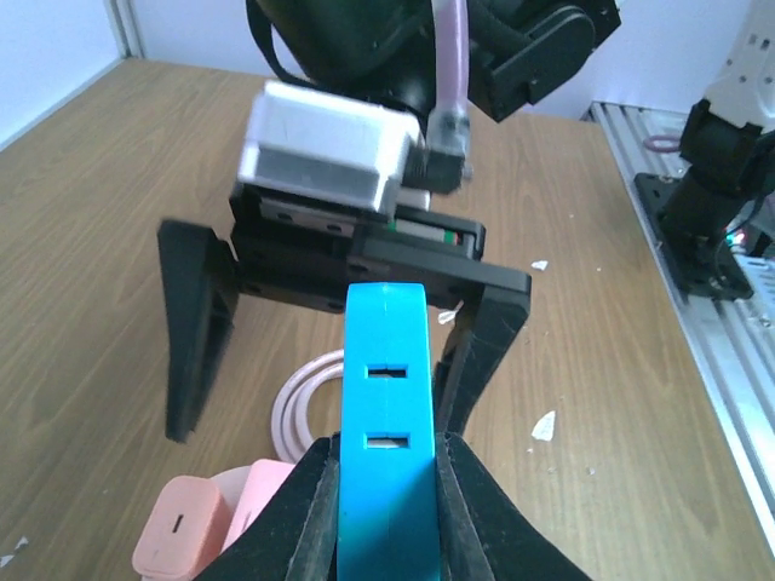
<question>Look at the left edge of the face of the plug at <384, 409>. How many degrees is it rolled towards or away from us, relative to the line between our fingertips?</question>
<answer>1° towards.</answer>
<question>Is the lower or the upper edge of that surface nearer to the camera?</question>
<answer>Lower.</answer>
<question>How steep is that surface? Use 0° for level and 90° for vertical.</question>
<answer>13°.</answer>
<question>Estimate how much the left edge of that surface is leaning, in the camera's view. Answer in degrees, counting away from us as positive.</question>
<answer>0</answer>
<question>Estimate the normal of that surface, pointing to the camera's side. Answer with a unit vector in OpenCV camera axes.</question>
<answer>(0.01, -0.52, -0.85)</answer>
